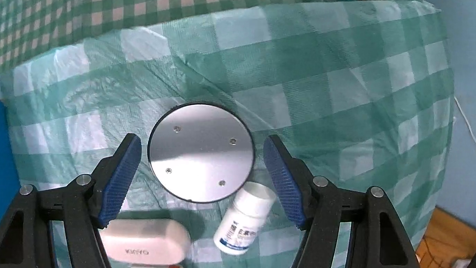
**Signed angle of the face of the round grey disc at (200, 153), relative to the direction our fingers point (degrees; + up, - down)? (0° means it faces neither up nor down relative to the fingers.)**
17

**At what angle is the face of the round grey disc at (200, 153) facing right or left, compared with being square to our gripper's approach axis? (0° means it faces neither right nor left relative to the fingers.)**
left by 5 degrees

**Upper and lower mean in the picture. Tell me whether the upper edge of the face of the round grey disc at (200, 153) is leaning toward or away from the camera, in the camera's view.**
toward the camera

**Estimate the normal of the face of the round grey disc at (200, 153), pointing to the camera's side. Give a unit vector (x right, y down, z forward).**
[0.09, 0.20, -0.97]

